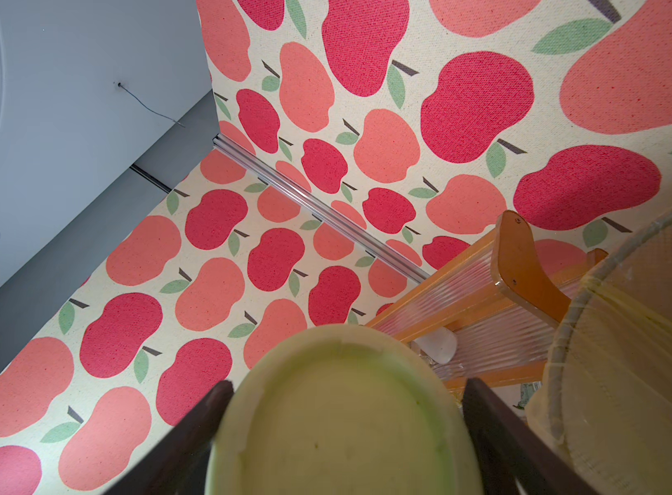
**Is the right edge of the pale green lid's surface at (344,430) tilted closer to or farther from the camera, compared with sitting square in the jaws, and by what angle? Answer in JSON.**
{"direction": "farther", "degrees": 6}

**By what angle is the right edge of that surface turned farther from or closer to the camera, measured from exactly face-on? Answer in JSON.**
{"direction": "farther", "degrees": 6}

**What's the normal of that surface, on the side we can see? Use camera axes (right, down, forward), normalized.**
[0.08, -0.53, -0.85]

